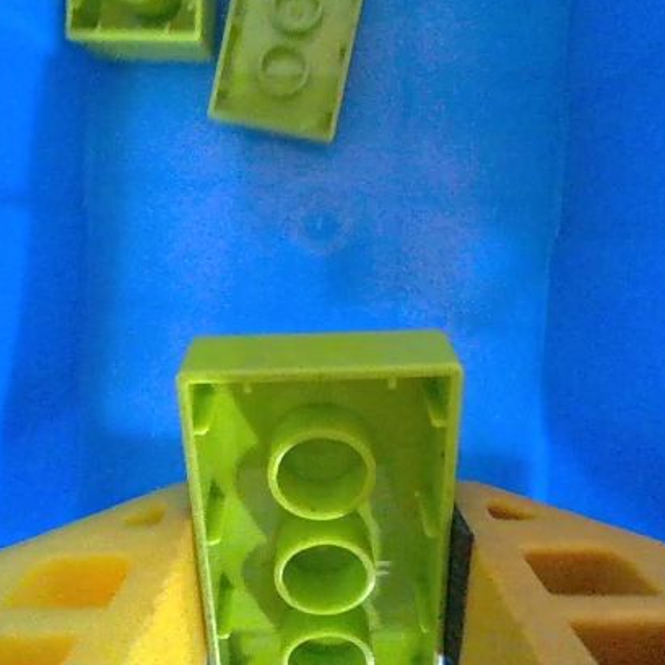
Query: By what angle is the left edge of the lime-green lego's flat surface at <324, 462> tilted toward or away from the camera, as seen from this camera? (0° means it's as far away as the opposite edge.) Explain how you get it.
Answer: Normal (right, down, forward): [0.04, 0.32, -0.95]
Result: toward by 2°
